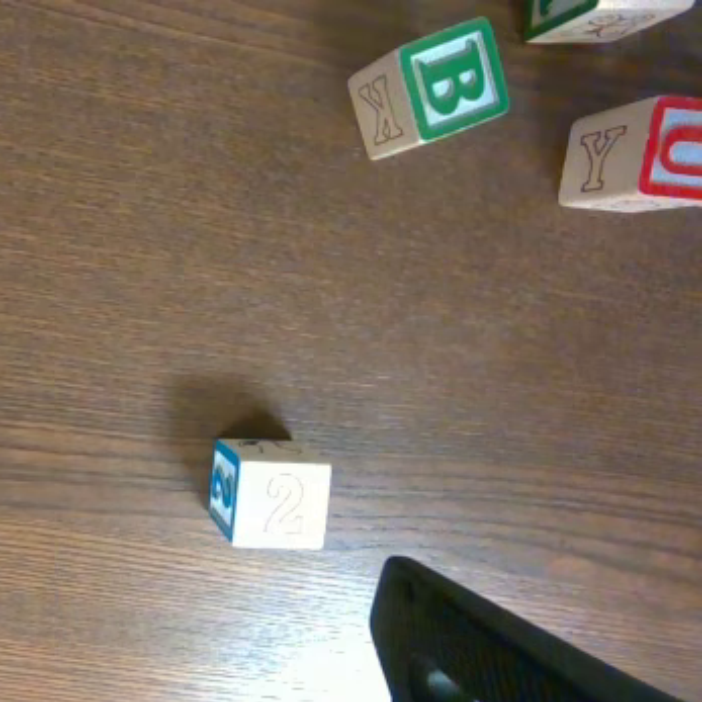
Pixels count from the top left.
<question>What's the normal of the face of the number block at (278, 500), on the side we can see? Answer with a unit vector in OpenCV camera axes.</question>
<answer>[0.45, 0.13, -0.88]</answer>
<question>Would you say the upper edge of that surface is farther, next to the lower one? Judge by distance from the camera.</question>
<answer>No</answer>
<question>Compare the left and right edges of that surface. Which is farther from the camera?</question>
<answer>Right</answer>
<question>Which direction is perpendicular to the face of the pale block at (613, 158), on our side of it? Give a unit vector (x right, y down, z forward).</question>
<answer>[-0.88, -0.03, -0.47]</answer>
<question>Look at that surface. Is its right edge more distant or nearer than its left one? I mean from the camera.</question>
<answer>Nearer</answer>
